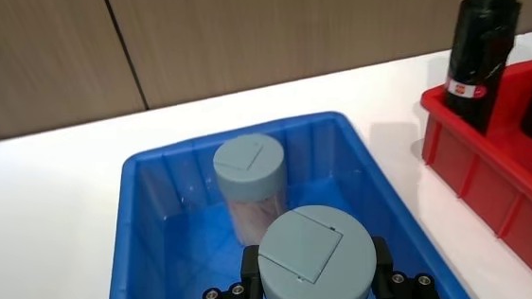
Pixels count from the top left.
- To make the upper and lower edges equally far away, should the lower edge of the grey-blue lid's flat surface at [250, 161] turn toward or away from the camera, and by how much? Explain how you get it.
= Normal (right, down, forward): [-0.09, -0.75, -0.65]
Result: turn it away from the camera by 47°
